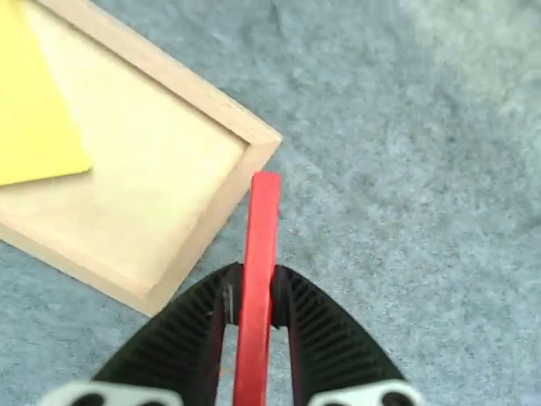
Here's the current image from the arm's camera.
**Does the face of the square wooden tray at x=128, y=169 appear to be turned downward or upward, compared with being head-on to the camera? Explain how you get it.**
Normal (right, down, forward): (-0.04, 0.43, -0.90)
Result: Downward

